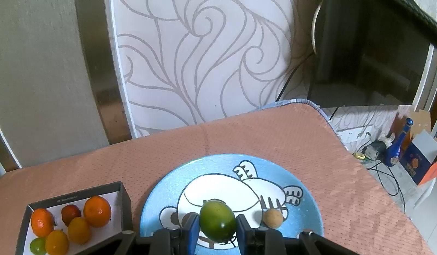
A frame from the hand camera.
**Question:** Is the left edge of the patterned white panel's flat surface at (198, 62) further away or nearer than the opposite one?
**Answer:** nearer

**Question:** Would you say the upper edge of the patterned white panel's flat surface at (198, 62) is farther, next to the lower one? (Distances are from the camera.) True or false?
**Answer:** false

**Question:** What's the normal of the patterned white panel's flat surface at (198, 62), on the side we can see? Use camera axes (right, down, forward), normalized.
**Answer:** [0.33, 0.51, -0.80]

